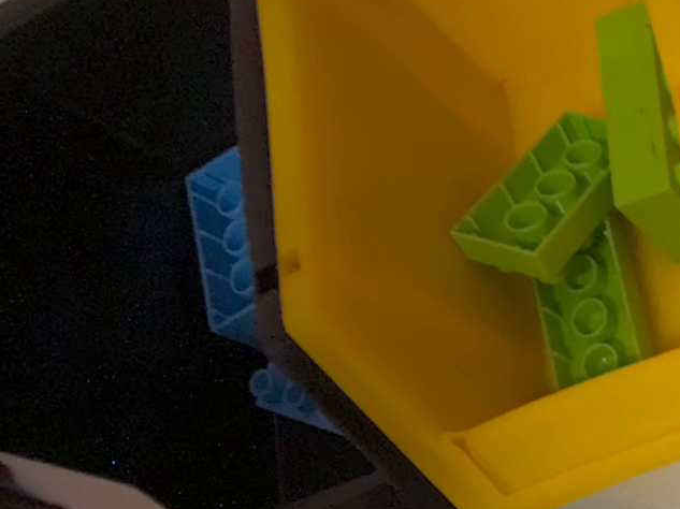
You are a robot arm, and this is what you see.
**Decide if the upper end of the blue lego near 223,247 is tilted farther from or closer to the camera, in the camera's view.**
Farther.

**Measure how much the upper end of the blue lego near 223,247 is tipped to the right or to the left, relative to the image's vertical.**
Left by 8 degrees.

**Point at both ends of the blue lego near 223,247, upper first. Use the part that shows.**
208,142 and 236,345

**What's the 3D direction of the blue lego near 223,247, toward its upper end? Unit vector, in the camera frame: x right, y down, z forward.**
(-0.02, -0.83, 0.56)

